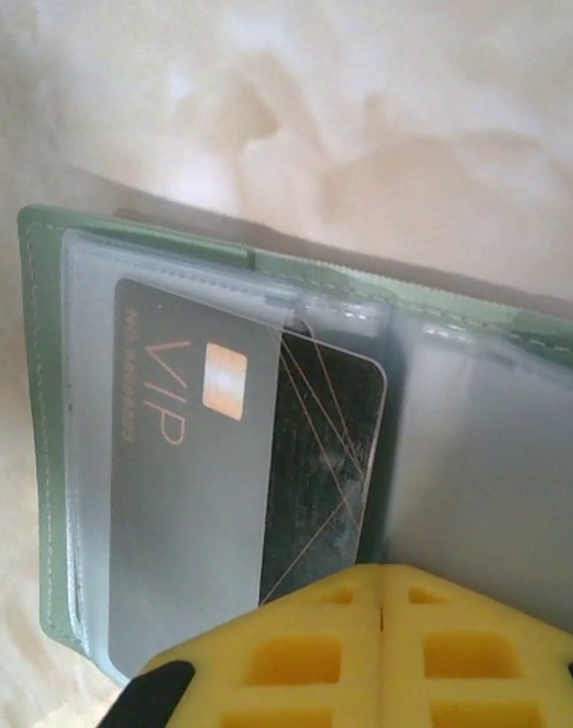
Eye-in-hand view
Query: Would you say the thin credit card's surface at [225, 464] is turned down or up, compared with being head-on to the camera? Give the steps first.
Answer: Normal (right, down, forward): x=-0.63, y=0.17, z=-0.76
Result: Down.
